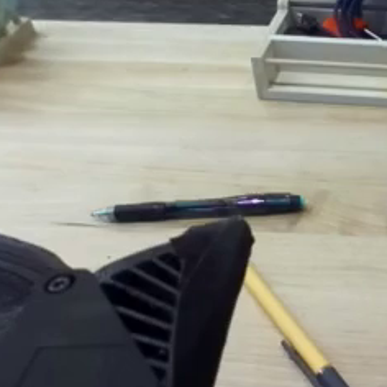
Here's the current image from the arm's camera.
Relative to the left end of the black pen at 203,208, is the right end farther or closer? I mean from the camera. Closer.
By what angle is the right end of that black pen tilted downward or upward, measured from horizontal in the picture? Up by 4°.
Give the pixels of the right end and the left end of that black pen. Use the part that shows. 304,202 and 92,215
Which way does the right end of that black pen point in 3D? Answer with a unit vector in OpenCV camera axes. x=0.96, y=-0.06, z=-0.26
